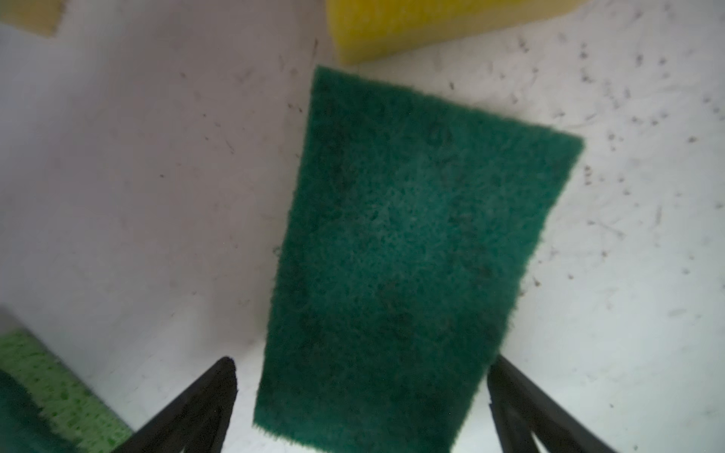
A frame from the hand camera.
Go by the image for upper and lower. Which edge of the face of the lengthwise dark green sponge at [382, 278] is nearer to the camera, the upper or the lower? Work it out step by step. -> Normal (right, down, forward): [-0.08, 0.21, -0.97]
Result: the upper edge
